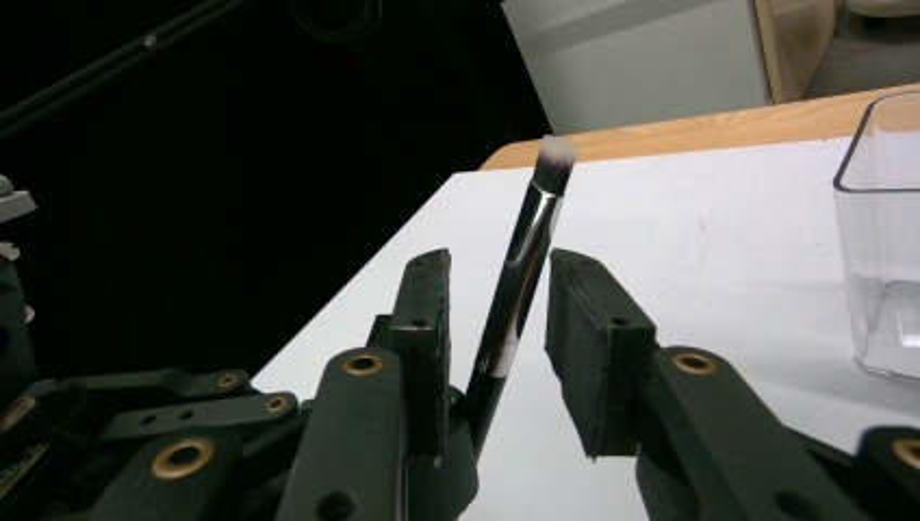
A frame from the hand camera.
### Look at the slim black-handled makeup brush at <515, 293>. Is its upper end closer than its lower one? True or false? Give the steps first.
Ends: upper <562, 139>; lower <465, 450>
Axis, lower to upper (right, down, forward): (0.22, -0.89, -0.41)
Result: true

